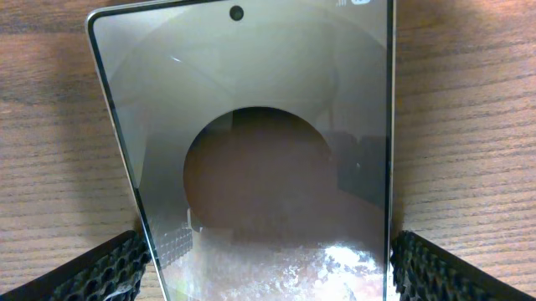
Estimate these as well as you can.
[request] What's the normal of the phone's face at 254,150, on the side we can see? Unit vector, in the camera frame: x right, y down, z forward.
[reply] (0.02, 0.30, -0.95)
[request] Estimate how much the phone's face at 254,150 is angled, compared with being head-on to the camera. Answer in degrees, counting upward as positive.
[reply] -18
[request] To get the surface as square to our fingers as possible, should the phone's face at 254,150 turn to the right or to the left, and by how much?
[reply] Turn it to the left by 2°
